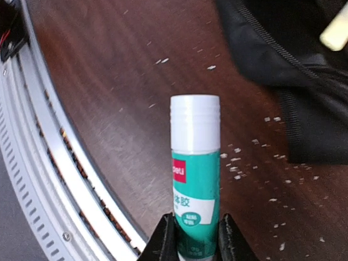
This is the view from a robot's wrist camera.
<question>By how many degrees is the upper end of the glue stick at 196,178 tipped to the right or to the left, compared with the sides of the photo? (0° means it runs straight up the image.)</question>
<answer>1° left</answer>
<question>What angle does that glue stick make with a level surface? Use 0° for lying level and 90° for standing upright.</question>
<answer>17°</answer>
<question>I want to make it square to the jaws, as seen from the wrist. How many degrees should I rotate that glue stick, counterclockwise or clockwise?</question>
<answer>0°</answer>
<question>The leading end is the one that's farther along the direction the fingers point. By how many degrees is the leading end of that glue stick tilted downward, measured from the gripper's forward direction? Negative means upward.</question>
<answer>-66</answer>
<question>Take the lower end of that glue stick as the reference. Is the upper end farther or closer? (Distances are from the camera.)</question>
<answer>closer</answer>
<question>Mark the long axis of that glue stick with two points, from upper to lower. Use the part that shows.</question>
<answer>195,95 and 197,260</answer>
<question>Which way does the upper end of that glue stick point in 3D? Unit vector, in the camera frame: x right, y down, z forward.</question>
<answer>(-0.02, -1.00, -0.08)</answer>
